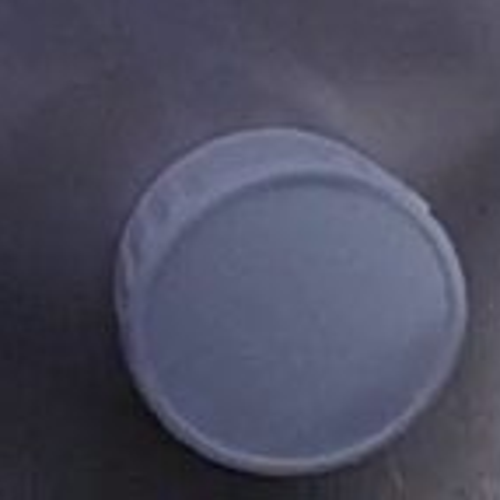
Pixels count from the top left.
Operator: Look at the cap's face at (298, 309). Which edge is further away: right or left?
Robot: Right
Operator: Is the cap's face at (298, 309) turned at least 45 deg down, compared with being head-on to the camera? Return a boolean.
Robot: False
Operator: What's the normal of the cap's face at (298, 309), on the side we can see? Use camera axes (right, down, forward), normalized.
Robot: x=0.16, y=0.31, z=-0.94
